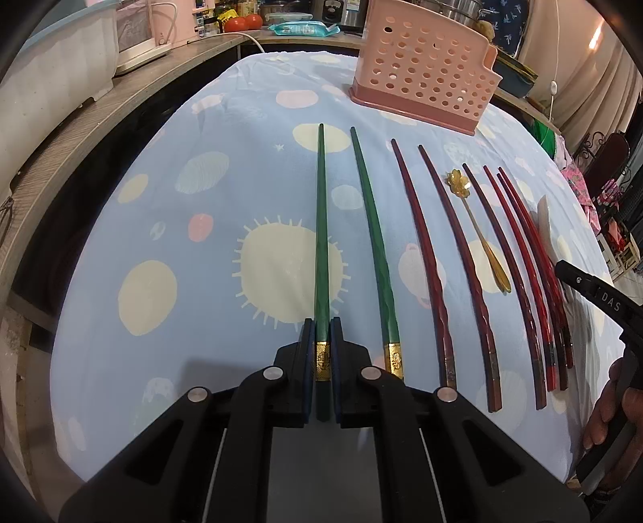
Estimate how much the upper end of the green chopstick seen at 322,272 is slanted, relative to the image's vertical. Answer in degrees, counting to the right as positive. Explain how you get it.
Ends: upper 321,123; lower 322,421
Result: 0
